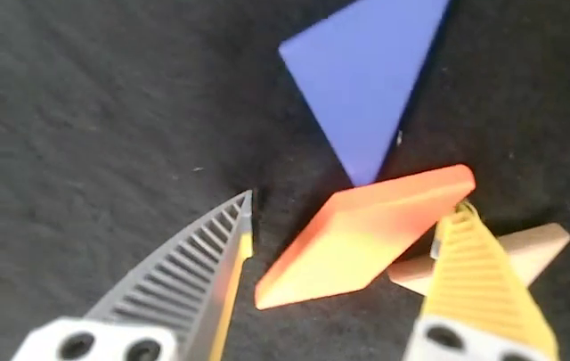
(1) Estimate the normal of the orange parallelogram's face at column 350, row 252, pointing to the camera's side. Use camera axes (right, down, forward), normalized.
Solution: [0.12, 0.70, -0.70]
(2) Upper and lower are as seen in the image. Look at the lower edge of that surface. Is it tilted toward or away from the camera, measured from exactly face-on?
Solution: away from the camera
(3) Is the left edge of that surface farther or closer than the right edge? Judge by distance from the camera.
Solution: closer
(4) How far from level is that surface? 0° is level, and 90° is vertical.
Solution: 25 deg
